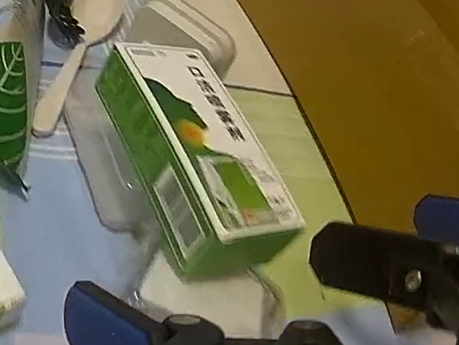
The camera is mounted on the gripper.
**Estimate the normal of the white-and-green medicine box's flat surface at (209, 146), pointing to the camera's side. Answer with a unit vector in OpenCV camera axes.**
(0.51, -0.63, -0.59)

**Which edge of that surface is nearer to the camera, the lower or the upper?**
the lower edge

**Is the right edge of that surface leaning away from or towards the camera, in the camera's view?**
away from the camera

